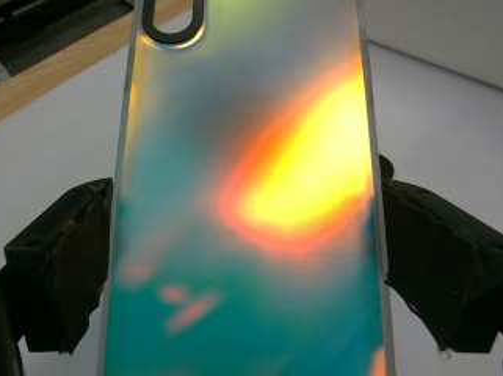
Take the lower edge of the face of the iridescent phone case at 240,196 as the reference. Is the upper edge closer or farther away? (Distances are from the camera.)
Farther away.
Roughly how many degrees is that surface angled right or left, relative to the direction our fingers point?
0°.
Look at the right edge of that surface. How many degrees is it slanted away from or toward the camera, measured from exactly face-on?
Away from the camera by 5°.
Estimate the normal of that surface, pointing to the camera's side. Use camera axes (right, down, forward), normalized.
x=0.11, y=-0.22, z=-0.97
